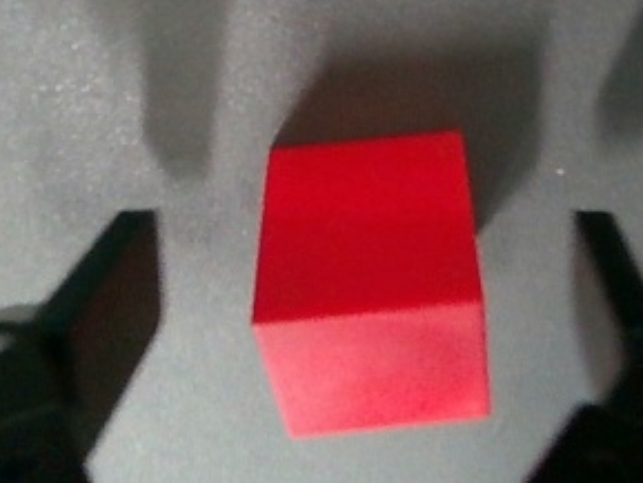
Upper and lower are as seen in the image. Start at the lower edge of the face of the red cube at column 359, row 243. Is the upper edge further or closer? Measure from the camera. Further
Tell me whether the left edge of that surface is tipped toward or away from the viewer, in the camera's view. Away
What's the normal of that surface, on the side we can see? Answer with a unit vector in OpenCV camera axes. x=-0.15, y=-0.59, z=-0.79
